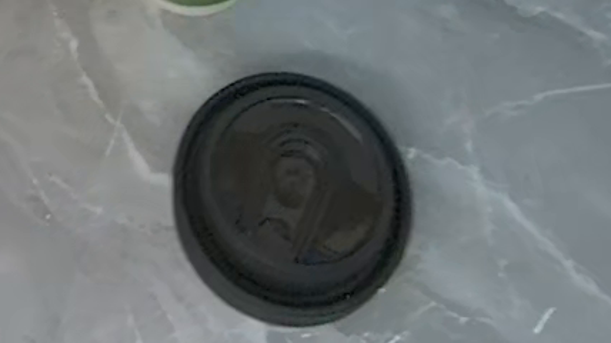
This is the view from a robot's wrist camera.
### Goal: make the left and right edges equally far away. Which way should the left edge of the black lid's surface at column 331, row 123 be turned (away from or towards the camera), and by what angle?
turn it 12 degrees away from the camera

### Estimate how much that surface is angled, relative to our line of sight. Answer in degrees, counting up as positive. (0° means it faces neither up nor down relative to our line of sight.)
19

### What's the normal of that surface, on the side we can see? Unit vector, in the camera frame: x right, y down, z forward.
x=0.17, y=-0.28, z=-0.94

